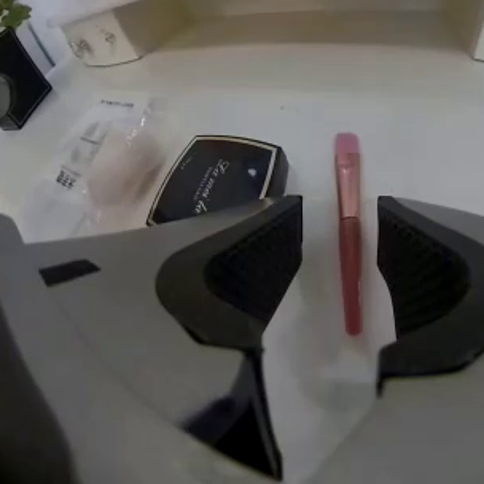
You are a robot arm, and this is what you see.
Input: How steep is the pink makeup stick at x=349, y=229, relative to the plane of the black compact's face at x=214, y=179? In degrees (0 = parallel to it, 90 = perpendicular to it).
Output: 5°.
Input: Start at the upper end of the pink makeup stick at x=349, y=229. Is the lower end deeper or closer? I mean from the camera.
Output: Closer.
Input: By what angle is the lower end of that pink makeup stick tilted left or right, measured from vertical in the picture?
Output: Right by 1°.
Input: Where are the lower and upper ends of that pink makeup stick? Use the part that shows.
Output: x=352, y=335 and x=347, y=134
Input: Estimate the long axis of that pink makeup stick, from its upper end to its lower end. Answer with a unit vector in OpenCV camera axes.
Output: [-0.21, 0.95, -0.23]
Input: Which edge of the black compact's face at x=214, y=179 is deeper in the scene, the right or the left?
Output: Left.
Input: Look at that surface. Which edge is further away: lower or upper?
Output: Upper.
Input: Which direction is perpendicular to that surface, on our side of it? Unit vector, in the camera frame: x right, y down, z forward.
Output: [-0.41, -0.22, -0.89]
